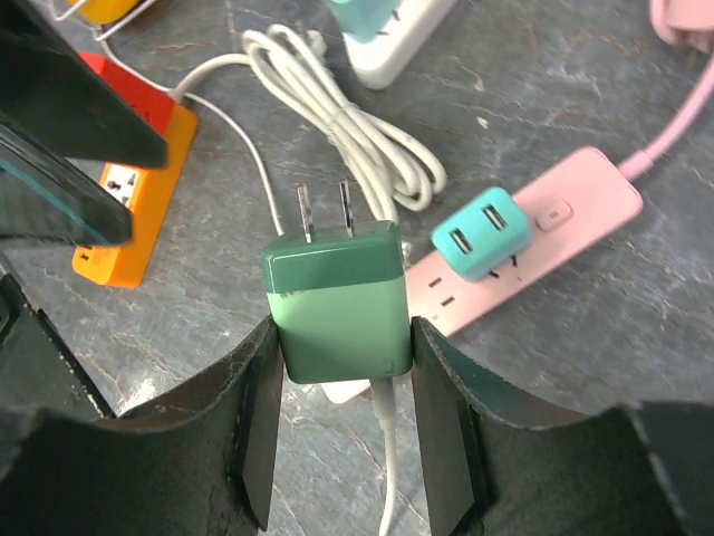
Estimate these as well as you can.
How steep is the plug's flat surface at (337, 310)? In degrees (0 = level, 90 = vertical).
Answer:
29°
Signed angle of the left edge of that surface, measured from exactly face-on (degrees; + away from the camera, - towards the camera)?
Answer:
8
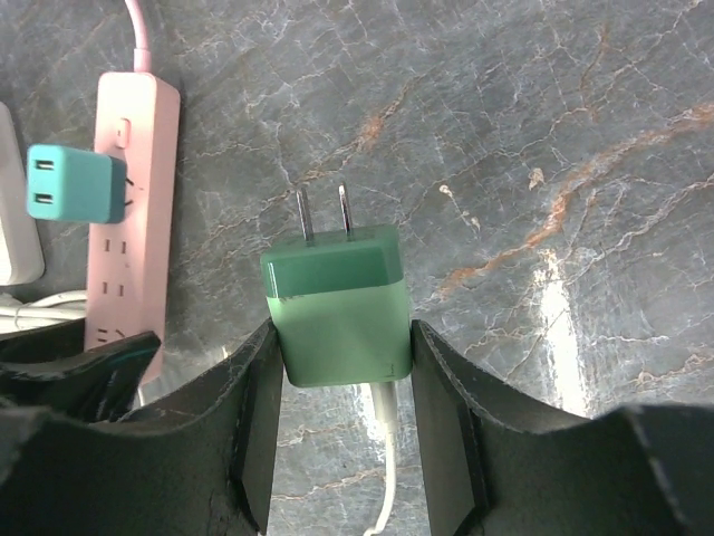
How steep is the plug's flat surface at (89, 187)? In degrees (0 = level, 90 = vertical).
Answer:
80°
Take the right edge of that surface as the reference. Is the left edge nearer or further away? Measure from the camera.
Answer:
nearer
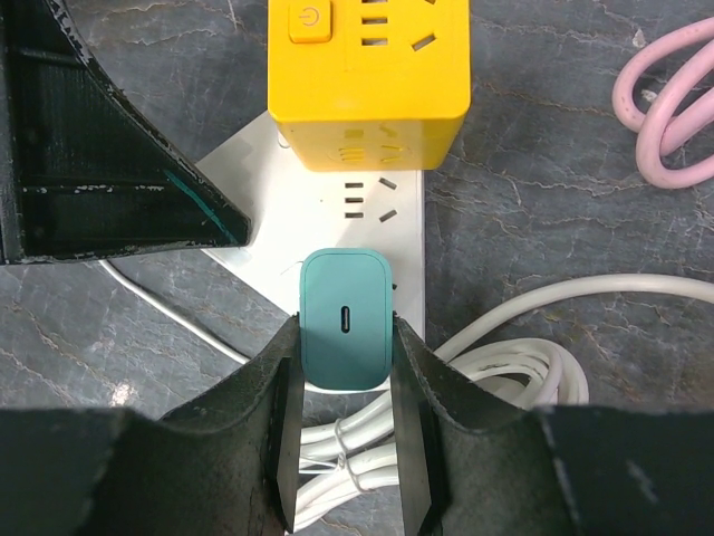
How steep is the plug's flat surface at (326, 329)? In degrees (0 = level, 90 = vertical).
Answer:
16°
